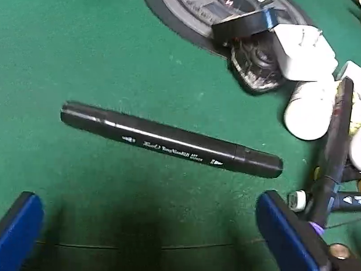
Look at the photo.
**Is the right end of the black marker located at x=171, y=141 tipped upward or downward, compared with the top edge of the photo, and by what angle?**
Downward by 15°

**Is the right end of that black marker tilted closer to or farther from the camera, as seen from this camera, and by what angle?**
Farther from the camera by 4°

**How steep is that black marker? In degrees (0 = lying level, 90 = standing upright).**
1°

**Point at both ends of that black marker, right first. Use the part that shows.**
x=282, y=171 and x=60, y=109

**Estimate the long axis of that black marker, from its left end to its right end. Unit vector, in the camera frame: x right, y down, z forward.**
[0.96, 0.27, 0.08]

